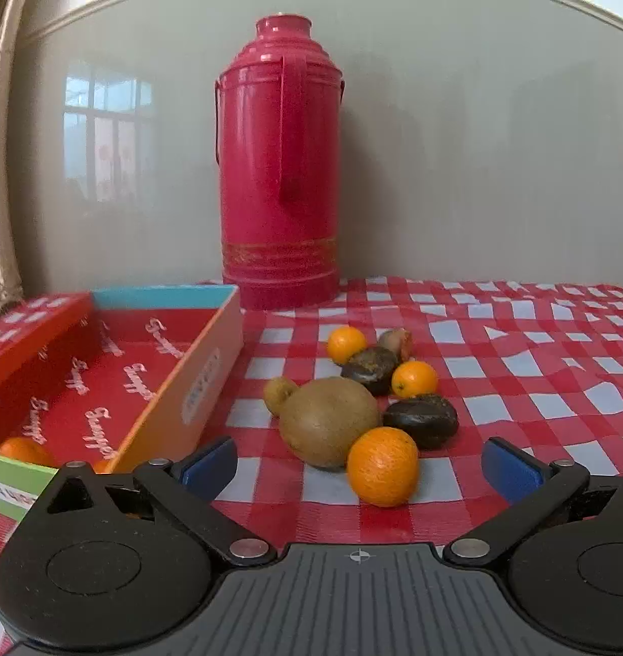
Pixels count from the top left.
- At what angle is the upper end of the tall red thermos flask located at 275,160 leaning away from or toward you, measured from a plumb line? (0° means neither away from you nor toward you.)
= toward me by 1 degree
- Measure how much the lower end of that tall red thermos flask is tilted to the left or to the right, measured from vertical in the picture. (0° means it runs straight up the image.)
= 0 degrees
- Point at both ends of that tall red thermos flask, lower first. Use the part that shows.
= 279,309 and 280,15
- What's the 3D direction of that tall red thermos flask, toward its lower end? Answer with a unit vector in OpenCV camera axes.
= [0.02, 0.90, 0.43]
